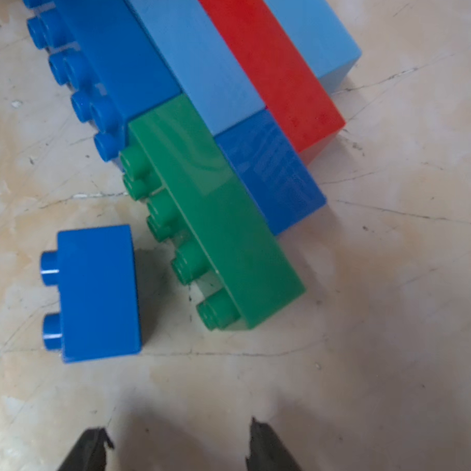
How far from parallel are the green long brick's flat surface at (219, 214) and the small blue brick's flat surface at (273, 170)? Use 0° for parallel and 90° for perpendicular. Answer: 2 degrees
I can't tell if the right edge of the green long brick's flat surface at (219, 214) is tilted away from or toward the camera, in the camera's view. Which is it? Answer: away
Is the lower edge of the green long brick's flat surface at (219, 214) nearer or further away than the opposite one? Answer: nearer
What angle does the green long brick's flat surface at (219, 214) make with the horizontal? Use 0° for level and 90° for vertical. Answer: 1 degree
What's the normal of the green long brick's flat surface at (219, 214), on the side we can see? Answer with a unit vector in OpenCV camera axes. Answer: [0.27, -0.26, -0.93]
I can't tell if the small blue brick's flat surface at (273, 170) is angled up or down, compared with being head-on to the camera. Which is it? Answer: up
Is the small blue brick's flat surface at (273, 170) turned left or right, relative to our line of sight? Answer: right
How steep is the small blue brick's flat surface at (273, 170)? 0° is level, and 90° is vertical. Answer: 2 degrees
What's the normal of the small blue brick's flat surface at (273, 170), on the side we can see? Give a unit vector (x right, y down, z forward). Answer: [0.25, -0.24, -0.94]
